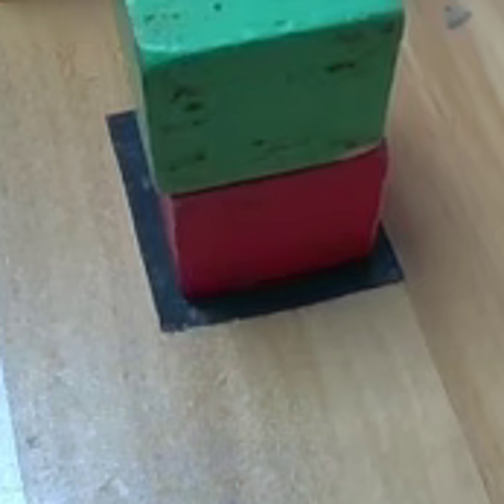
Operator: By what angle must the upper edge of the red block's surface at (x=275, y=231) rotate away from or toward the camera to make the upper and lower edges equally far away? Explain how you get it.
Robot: Normal (right, down, forward): [0.26, 0.85, -0.46]
Result: turn it away from the camera by 61°
